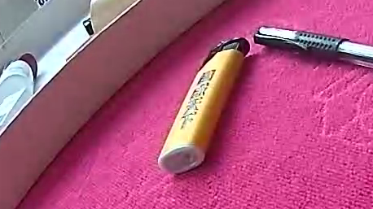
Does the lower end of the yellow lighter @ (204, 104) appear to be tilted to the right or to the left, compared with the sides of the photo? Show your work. Ends: lower (174, 175); upper (239, 36)
Result: To the left.
